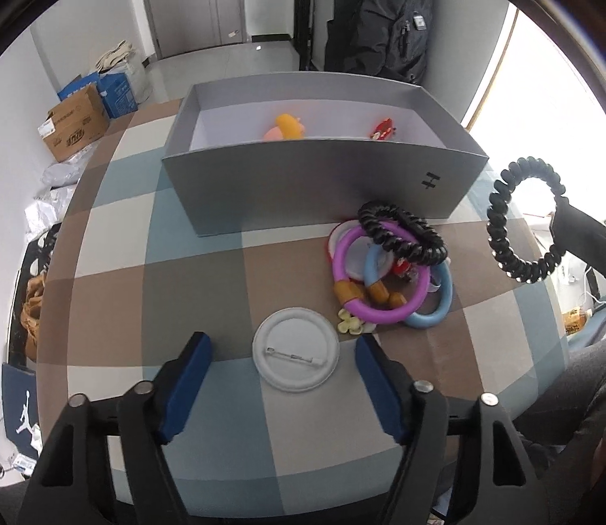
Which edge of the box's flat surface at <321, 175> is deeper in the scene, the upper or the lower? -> Lower.
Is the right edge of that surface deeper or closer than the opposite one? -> Deeper.
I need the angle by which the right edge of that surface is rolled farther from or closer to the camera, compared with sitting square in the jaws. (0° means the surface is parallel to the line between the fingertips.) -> Farther by 7 degrees.
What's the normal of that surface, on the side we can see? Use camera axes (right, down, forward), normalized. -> (0.15, 0.88, -0.45)
